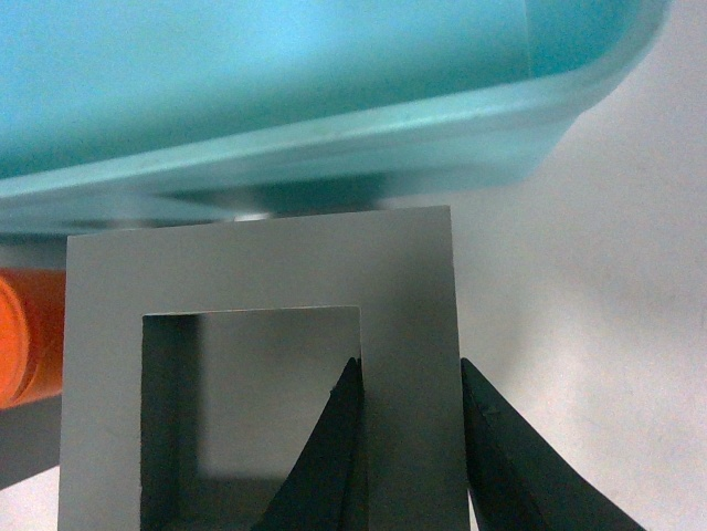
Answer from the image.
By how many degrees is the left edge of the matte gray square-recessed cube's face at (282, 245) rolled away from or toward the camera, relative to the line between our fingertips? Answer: Away by 7 degrees.
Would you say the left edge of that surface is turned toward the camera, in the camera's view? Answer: No.
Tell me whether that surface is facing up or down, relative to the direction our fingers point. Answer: Up.
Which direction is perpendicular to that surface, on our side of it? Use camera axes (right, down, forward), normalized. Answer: x=-0.12, y=-0.13, z=-0.98
